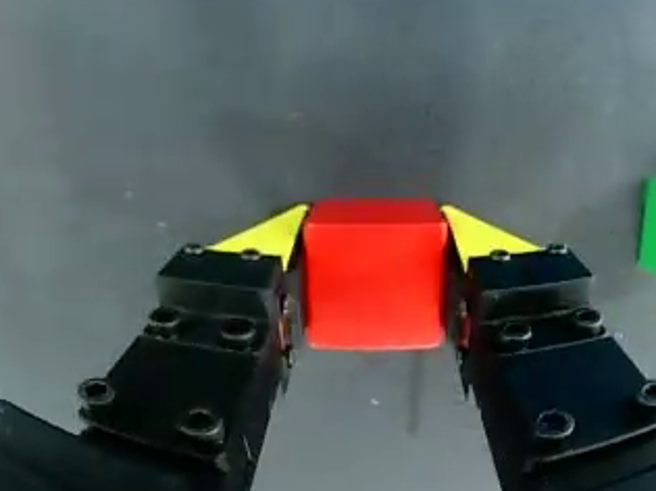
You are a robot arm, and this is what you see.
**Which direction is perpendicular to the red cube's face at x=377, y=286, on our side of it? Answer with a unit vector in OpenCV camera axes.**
x=-0.10, y=0.28, z=-0.96

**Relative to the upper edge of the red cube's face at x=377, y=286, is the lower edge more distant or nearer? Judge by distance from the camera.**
more distant

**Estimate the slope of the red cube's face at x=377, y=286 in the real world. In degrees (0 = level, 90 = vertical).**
3°

